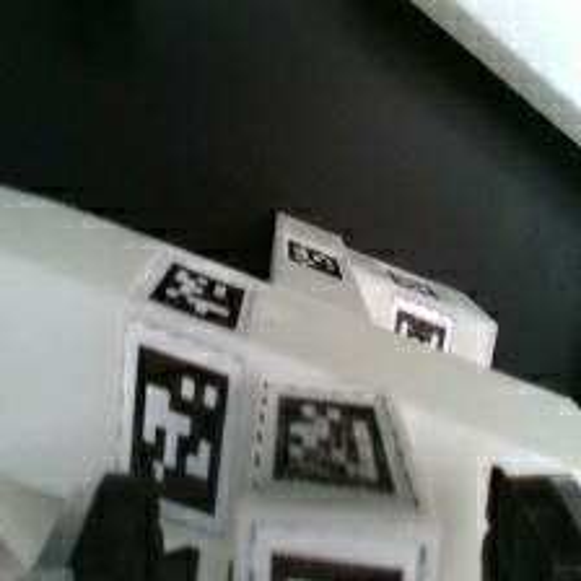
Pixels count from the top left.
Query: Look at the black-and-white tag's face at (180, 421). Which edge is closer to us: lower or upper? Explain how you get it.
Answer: Normal (right, down, forward): x=0.00, y=0.26, z=-0.96
Result: Upper.
